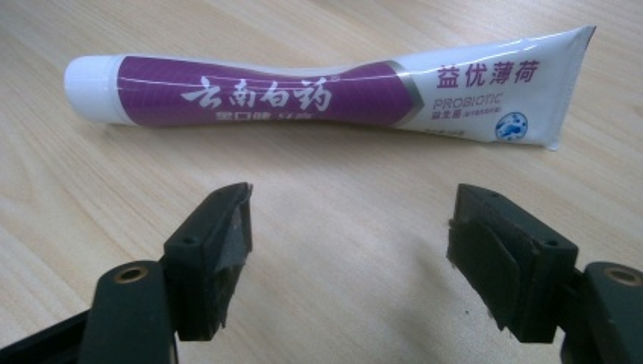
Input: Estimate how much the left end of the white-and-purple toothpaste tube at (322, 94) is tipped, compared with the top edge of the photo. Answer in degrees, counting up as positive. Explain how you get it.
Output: Ends: left (67, 95); right (579, 95)
Result: 0
